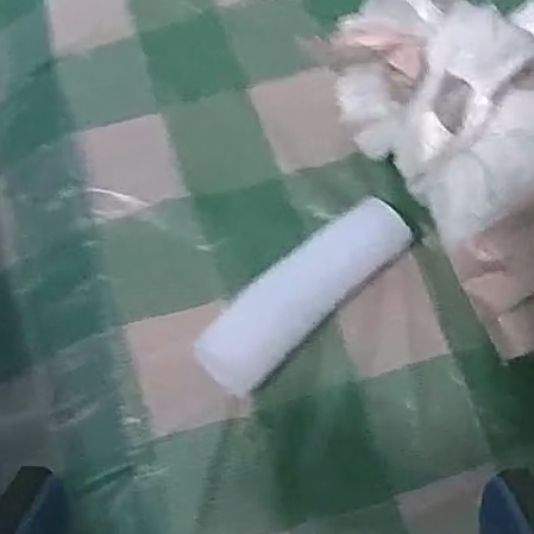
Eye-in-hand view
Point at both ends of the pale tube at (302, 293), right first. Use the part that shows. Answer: (393, 209) and (210, 376)
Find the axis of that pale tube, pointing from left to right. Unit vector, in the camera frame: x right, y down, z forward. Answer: x=0.73, y=-0.65, z=0.23
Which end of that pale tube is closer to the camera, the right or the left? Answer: Left.
